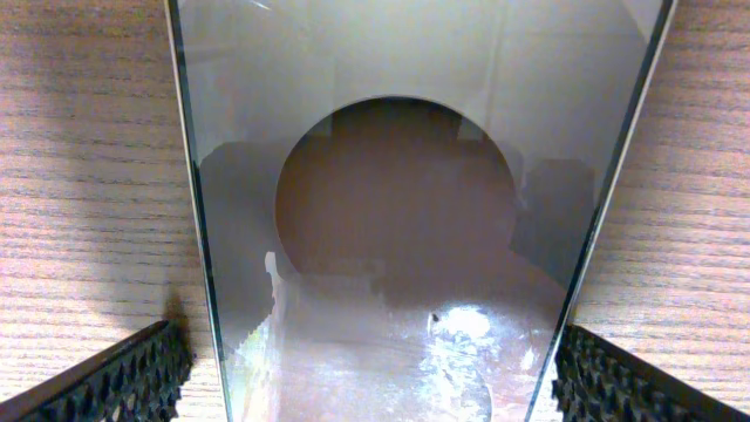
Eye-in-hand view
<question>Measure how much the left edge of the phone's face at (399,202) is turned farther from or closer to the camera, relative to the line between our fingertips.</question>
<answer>closer to the camera by 1°</answer>
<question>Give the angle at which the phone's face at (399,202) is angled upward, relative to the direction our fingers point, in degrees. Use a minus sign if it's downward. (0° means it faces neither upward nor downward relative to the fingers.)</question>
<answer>2</answer>
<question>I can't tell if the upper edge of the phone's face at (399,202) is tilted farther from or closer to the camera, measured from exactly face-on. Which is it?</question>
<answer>closer to the camera</answer>
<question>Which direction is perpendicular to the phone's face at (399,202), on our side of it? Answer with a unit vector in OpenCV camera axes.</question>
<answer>x=0.00, y=0.41, z=-0.91</answer>
